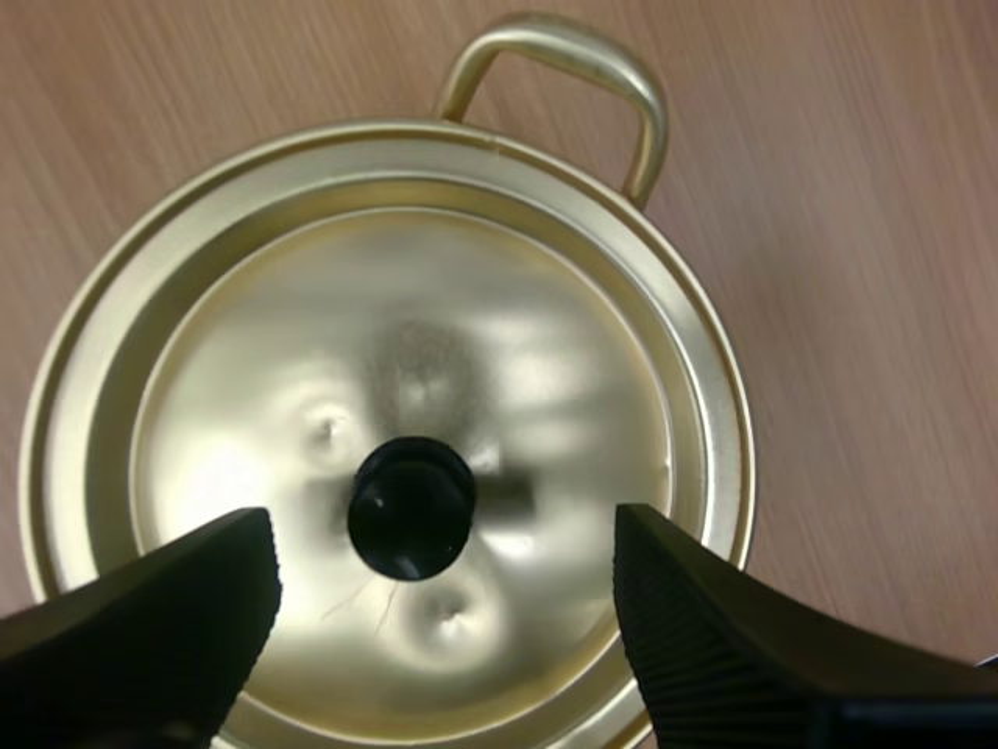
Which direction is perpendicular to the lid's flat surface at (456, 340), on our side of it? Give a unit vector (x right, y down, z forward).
x=0.07, y=0.02, z=-1.00
